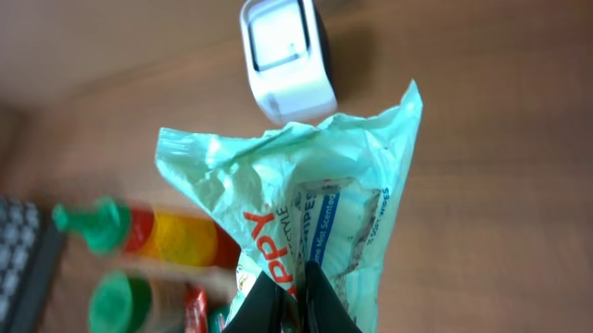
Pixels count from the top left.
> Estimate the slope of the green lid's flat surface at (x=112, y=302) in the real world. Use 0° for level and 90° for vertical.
1 degree
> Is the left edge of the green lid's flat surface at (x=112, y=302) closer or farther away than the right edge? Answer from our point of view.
farther away
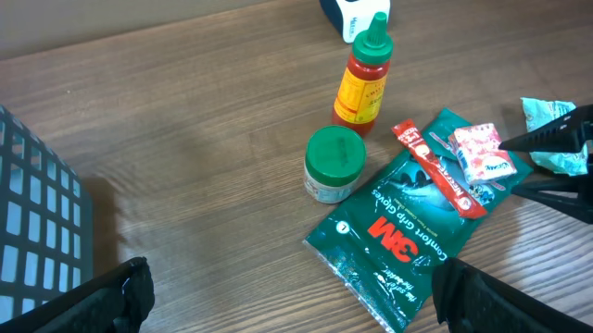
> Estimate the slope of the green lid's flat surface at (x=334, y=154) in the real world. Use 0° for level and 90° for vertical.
2 degrees
